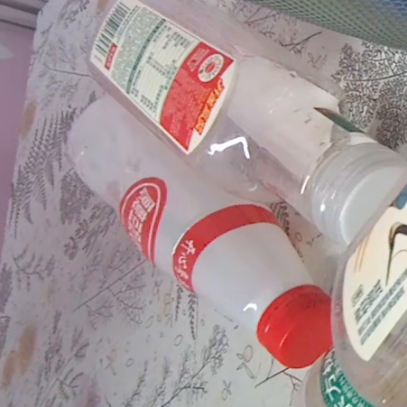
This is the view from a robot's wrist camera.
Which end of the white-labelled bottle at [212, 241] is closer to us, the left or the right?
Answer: right
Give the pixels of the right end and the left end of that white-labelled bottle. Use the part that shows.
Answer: [331, 345] and [70, 116]
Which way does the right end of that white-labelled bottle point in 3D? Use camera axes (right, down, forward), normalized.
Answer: (0.49, 0.48, -0.72)
